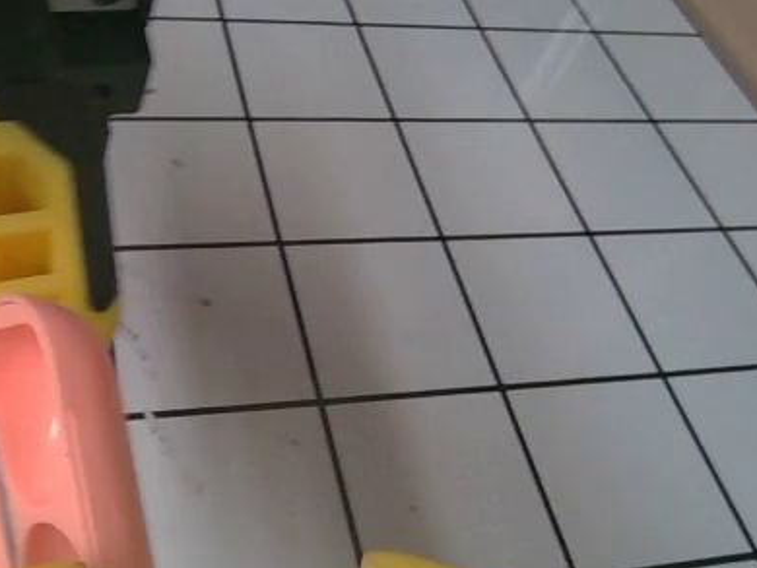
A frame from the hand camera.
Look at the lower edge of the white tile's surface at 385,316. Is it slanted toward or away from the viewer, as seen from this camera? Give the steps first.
Normal (right, down, forward): [0.32, -0.58, -0.75]
Result: toward the viewer
